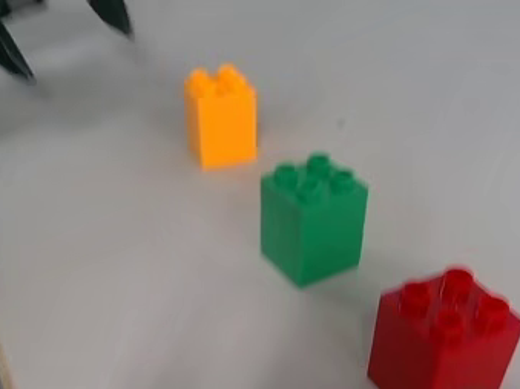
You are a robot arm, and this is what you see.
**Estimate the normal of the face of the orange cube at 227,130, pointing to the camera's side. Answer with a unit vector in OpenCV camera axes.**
x=0.41, y=0.43, z=-0.81

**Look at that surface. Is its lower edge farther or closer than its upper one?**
farther

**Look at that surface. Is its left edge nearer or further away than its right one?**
nearer

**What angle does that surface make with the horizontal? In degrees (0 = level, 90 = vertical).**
89°

